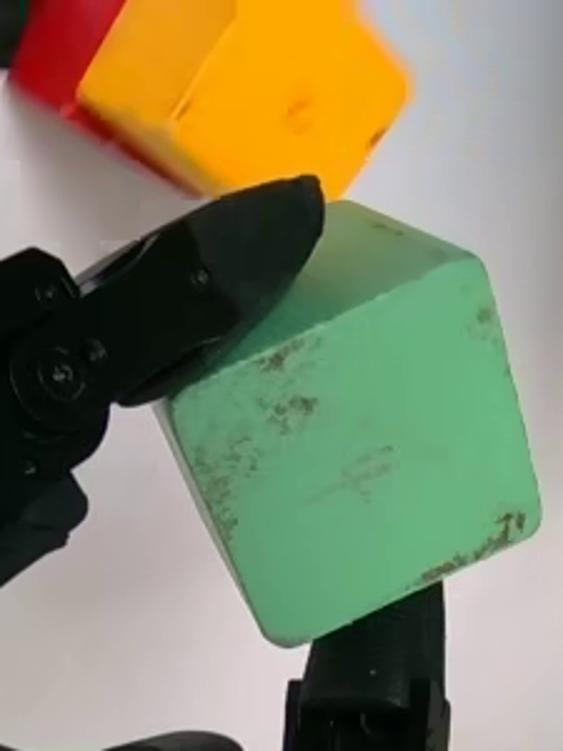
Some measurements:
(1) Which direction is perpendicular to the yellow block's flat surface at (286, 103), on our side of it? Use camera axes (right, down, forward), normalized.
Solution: (0.48, 0.37, -0.80)
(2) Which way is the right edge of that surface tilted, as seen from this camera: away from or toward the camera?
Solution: Away from the camera
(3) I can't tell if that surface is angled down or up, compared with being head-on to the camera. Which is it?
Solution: Down
